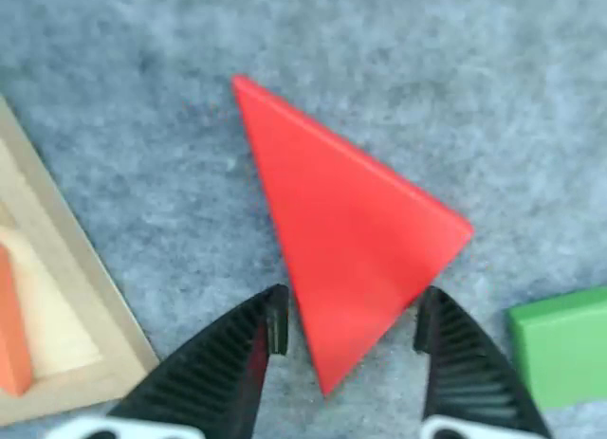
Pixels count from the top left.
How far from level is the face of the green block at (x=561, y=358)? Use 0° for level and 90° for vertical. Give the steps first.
Normal (right, down, forward): x=-0.06, y=0.37, z=-0.93
Up: x=-0.05, y=0.40, z=-0.91
Result: 2°.
